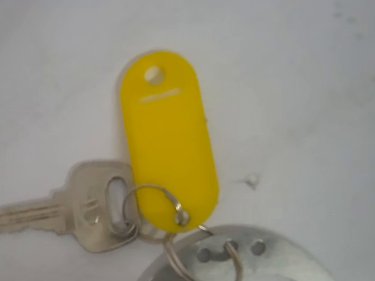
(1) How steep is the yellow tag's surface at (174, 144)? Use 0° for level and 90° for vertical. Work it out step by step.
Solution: Normal (right, down, forward): (0.16, -0.30, -0.94)
Up: (0.21, -0.22, -0.95)
Result: 6 degrees
